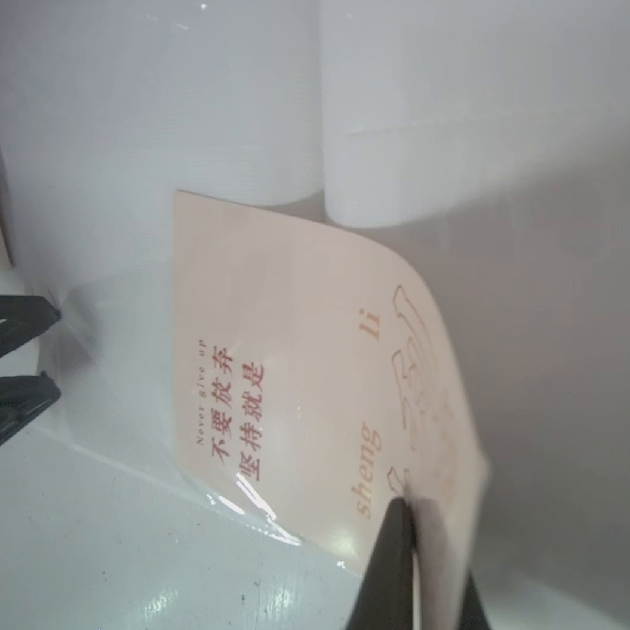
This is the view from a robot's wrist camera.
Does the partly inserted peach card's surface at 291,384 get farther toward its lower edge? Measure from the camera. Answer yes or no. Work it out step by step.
Normal (right, down, forward): x=-0.58, y=0.21, z=-0.79
Result: Yes.

